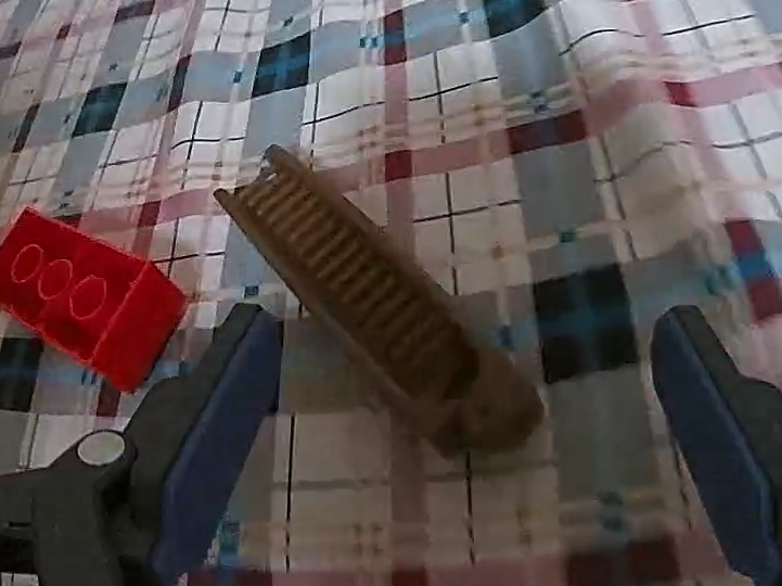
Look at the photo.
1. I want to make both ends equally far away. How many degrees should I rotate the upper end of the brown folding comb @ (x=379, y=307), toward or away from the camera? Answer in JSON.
{"turn": "toward", "degrees": 35}
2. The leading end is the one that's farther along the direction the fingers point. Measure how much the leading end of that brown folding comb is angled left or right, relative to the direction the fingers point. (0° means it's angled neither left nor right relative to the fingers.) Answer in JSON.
{"direction": "left", "degrees": 43}
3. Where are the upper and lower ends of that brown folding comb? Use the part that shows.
(x=248, y=162) and (x=518, y=445)
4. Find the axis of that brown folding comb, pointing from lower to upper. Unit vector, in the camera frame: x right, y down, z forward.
x=-0.60, y=-0.61, z=0.53
